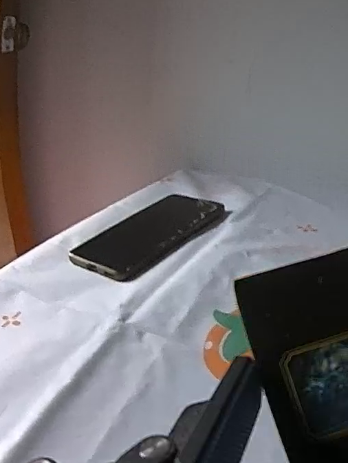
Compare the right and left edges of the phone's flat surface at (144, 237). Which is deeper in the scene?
left

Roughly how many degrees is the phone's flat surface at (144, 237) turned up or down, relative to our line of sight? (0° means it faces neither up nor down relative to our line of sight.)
up by 64 degrees

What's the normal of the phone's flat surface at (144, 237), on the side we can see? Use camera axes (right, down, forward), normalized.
[-0.08, -0.90, -0.43]

